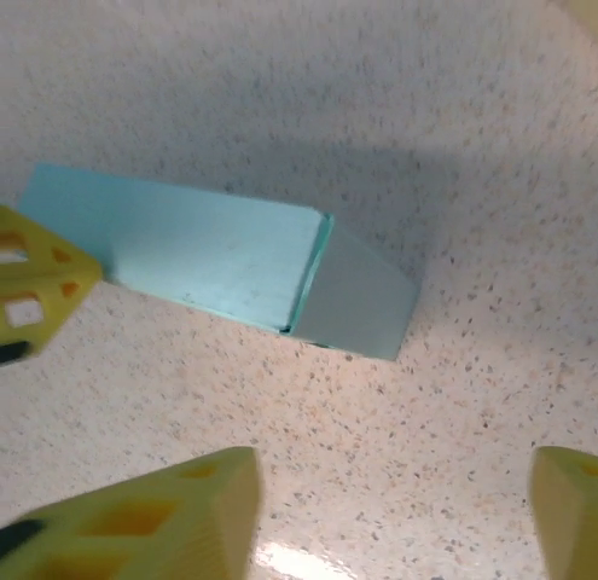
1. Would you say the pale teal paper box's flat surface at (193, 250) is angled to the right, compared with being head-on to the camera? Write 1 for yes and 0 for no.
0
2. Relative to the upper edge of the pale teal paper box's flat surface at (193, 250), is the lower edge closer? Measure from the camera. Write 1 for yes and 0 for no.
1
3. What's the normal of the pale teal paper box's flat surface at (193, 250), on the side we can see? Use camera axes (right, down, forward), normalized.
(-0.47, -0.23, -0.85)
